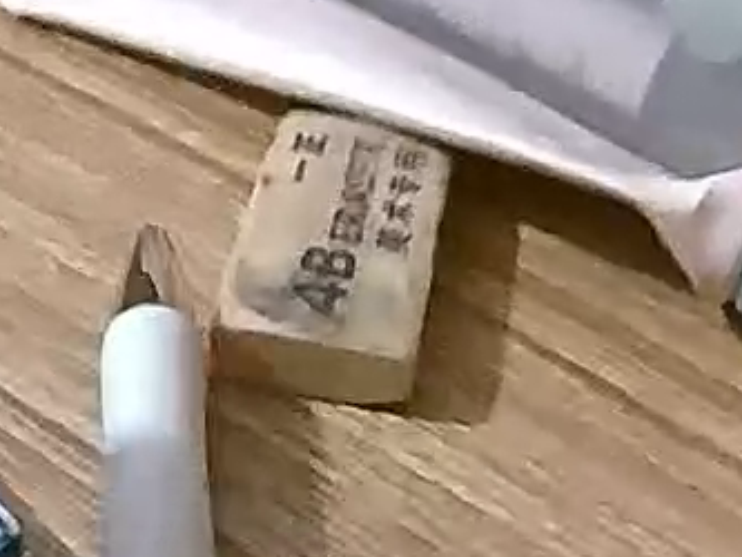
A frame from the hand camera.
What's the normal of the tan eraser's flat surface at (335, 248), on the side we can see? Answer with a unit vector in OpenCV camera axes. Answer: (0.06, -0.62, -0.78)
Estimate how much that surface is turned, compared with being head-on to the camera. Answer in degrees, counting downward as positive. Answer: -40
